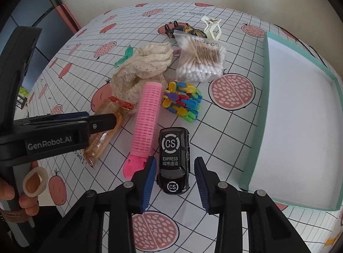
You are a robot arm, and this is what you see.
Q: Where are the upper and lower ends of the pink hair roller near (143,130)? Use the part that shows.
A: (156,82) and (133,180)
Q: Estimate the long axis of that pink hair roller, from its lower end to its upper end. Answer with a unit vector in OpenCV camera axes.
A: [0.22, -0.97, 0.10]
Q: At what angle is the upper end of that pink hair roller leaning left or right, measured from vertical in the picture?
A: 13 deg right
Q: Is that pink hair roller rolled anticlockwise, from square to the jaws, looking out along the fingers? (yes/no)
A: No
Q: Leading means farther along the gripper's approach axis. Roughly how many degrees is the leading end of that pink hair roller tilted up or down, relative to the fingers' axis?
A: 68 deg up
